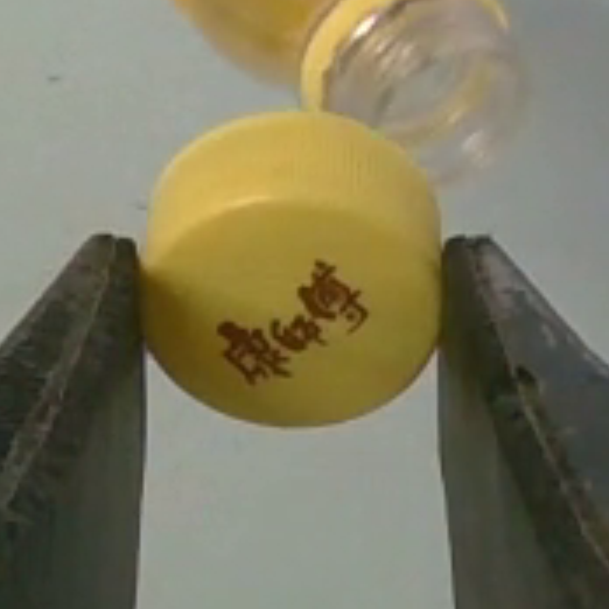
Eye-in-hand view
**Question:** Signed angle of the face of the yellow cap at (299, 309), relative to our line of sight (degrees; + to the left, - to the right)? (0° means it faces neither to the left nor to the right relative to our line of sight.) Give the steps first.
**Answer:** Normal (right, down, forward): (-0.01, 0.54, -0.84)
Result: 1

